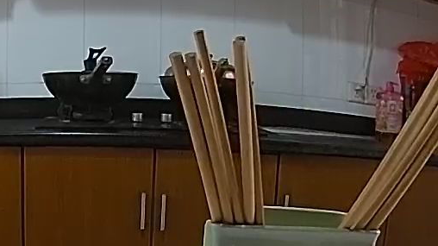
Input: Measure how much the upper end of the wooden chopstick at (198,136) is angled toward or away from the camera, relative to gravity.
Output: 27° toward.
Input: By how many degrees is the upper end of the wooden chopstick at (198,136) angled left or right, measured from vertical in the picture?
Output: 14° left.
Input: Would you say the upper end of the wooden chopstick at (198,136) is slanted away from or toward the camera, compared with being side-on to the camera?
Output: Toward.
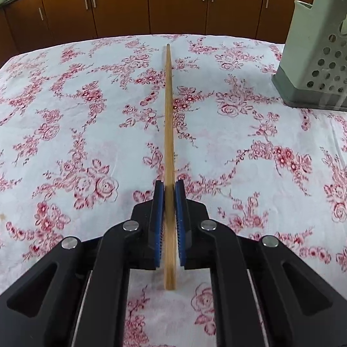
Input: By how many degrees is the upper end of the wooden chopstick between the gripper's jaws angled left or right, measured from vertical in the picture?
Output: 1° left.
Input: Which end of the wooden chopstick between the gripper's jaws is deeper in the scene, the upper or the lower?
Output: Upper.
